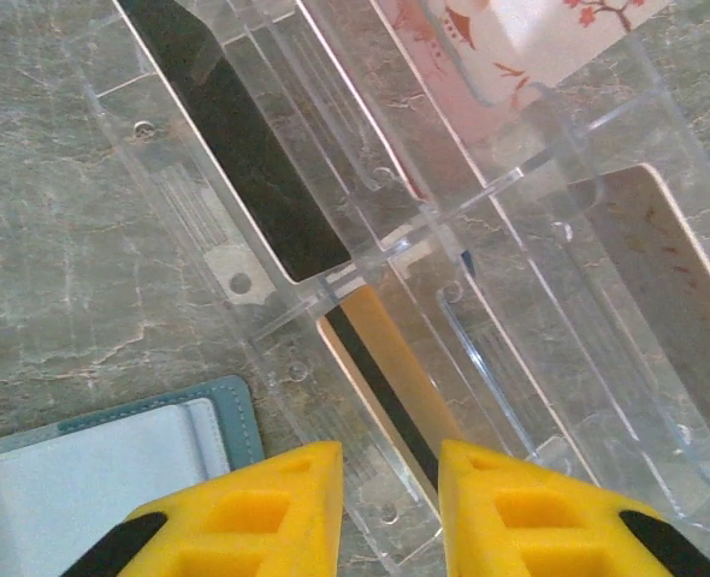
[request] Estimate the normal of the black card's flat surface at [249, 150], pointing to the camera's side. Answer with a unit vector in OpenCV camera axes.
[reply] x=0.15, y=-0.07, z=-0.99
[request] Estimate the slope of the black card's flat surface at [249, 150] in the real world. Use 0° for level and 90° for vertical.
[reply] 1 deg
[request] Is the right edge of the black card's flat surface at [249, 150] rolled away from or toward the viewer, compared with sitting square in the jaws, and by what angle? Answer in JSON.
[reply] {"direction": "away", "degrees": 13}
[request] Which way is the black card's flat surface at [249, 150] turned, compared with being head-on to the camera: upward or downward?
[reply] up
